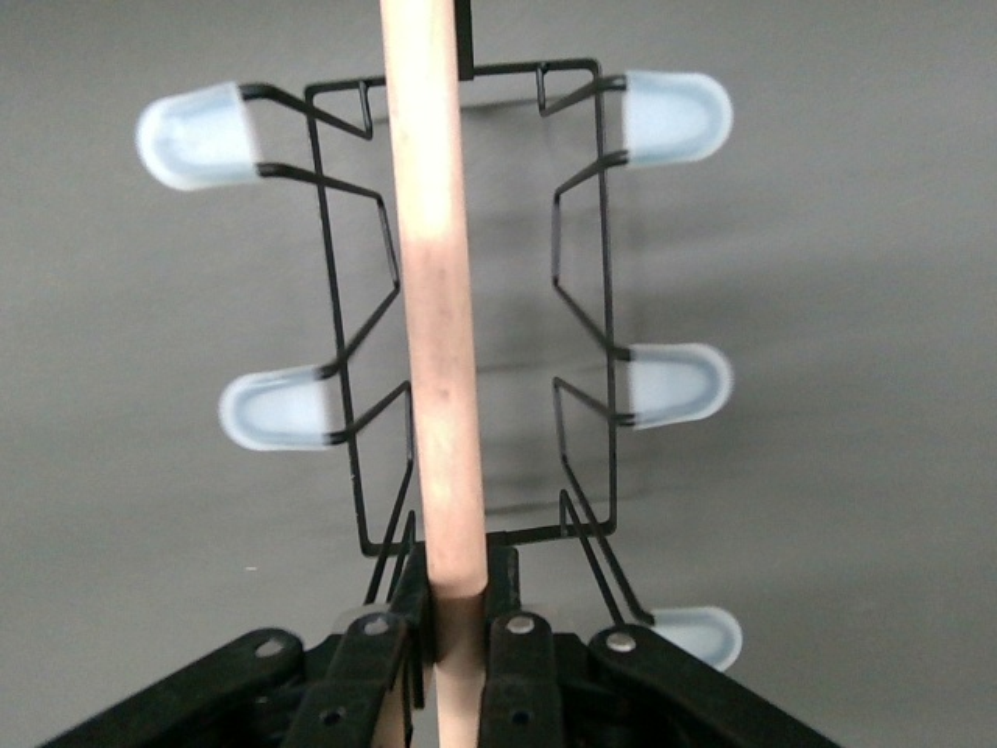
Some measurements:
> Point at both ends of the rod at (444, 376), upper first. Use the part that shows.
(420, 0) and (470, 747)
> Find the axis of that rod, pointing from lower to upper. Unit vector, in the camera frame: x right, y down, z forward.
x=-0.04, y=-0.97, z=-0.22
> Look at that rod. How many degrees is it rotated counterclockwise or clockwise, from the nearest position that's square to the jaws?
CCW by 1°
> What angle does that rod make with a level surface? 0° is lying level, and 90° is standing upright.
2°
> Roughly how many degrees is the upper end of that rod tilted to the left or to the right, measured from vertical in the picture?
left by 4°
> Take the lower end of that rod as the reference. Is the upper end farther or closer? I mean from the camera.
closer
